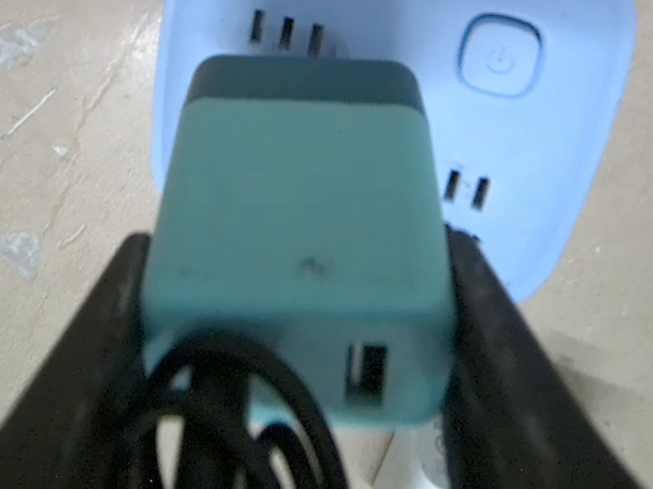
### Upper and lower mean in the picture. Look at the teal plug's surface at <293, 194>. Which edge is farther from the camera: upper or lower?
Upper

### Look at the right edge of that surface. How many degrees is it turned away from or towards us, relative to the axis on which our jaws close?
0°

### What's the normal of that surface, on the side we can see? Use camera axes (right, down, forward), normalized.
(0.04, -0.57, -0.82)

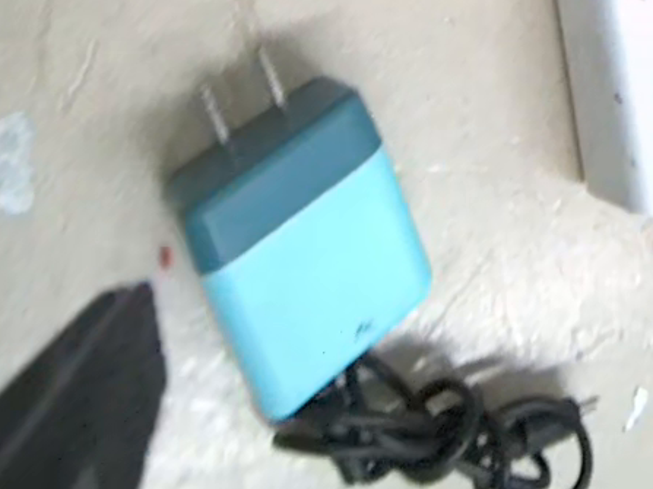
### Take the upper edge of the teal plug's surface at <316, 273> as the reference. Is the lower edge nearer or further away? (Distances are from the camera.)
Further away

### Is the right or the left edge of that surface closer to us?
Left

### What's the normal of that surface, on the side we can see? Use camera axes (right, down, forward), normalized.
(0.34, 0.28, -0.90)

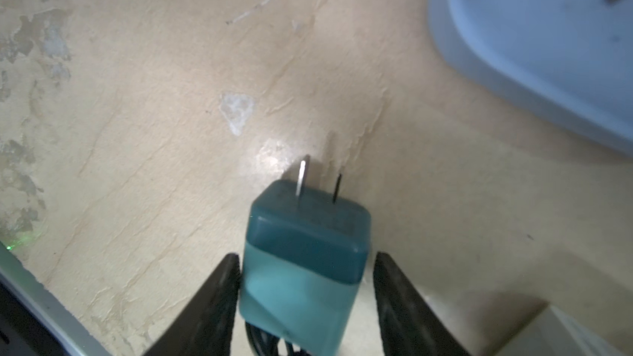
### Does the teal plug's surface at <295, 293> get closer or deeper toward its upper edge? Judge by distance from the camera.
Closer

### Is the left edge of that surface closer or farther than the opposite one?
Farther

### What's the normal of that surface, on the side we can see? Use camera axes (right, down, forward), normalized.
(-0.18, 0.36, -0.92)

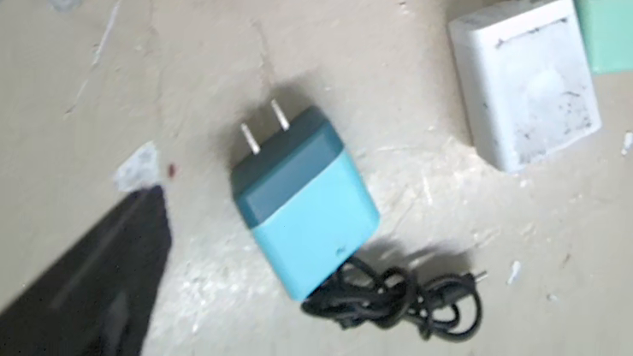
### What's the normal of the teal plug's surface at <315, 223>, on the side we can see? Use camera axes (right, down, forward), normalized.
(0.24, 0.35, -0.90)

